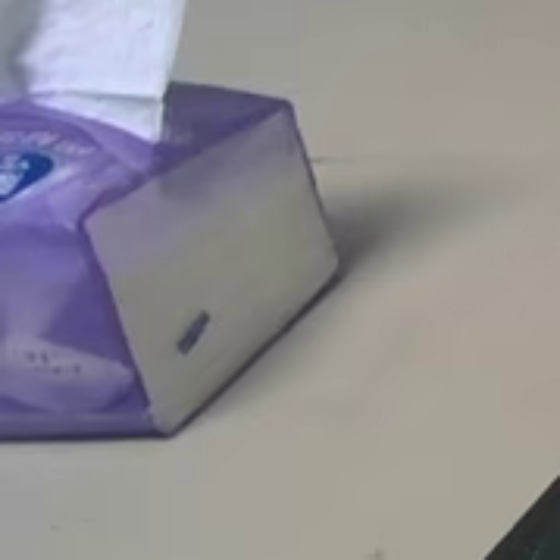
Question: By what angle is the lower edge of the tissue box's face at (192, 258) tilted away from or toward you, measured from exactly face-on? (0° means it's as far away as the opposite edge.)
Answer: Toward by 8°

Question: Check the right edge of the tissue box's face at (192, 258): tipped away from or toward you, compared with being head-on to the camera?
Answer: Away

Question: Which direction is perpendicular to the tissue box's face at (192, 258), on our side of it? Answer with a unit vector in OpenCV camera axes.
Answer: (0.83, -0.08, -0.56)

